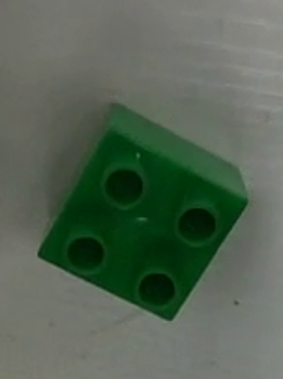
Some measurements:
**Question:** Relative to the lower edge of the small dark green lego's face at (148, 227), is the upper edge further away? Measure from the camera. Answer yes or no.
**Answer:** no

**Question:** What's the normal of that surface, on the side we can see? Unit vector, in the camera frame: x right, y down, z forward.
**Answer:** [-0.05, 0.34, -0.94]

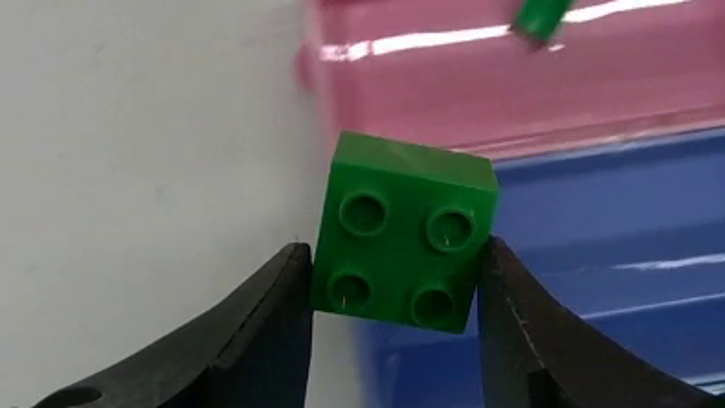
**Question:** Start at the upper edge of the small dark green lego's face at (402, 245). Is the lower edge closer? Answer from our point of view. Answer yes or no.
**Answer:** no

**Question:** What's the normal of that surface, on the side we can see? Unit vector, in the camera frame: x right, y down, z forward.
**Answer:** [-0.07, 0.17, -0.98]

